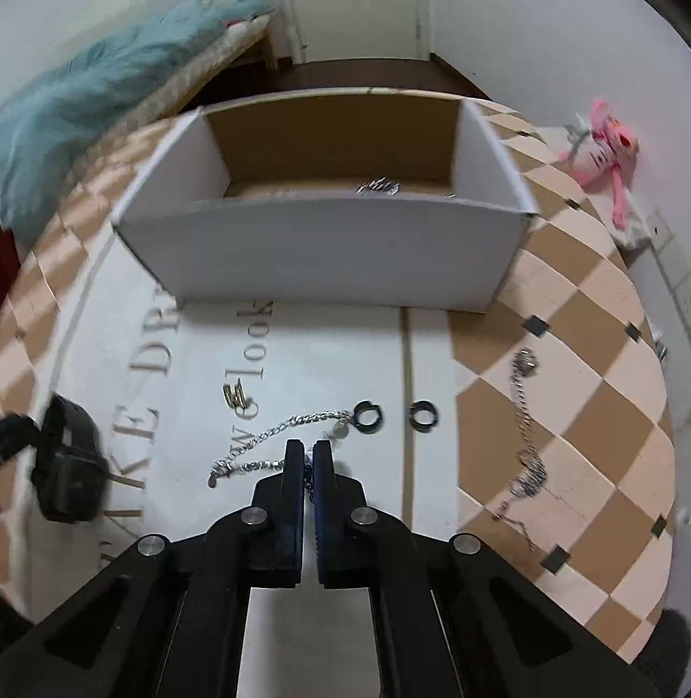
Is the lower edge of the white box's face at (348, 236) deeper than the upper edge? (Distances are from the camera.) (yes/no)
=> Yes
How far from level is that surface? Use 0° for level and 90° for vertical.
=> 89 degrees
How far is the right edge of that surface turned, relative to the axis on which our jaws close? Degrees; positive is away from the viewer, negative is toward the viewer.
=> -7
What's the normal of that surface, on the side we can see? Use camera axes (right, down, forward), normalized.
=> (-0.08, 0.91, -0.42)
